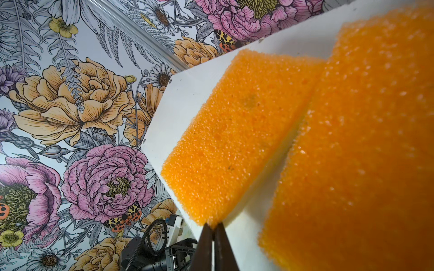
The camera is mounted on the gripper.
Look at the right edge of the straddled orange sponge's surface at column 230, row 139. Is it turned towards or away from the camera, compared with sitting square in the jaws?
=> Towards the camera
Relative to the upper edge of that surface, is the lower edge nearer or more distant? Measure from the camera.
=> Nearer
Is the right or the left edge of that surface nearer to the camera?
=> The right edge
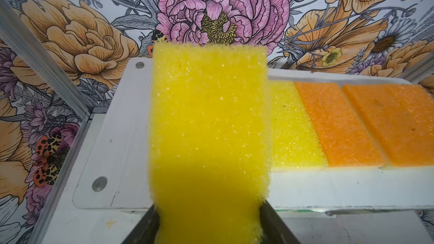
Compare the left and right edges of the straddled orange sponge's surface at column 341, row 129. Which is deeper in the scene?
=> The right edge
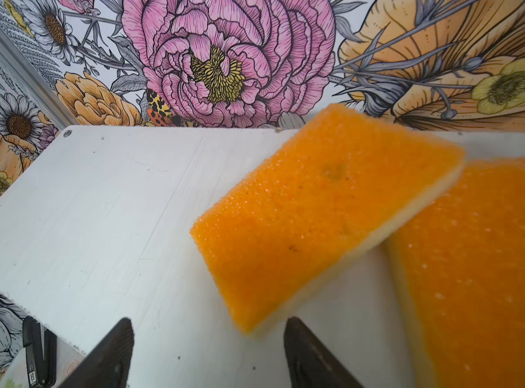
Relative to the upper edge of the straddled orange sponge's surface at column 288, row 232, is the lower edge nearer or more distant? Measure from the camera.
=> Nearer
